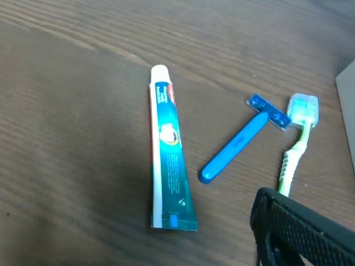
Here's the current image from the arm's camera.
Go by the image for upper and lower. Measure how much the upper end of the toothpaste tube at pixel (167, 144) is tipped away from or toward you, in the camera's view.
26 deg away from me.

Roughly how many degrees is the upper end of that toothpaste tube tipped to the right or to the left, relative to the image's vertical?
6 deg to the left.

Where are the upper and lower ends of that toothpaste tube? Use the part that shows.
(158, 65) and (176, 230)

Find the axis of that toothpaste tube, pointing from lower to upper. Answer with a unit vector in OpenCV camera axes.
[-0.10, -0.89, 0.45]

